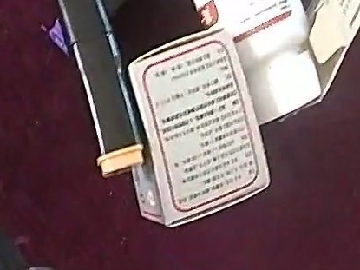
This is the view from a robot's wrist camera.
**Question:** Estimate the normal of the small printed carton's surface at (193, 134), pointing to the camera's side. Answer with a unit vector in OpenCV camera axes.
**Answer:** x=0.31, y=-0.07, z=-0.95

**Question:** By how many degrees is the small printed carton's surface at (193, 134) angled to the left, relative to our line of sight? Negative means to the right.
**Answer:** -20

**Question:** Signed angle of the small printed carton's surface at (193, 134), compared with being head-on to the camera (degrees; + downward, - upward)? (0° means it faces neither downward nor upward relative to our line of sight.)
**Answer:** -4

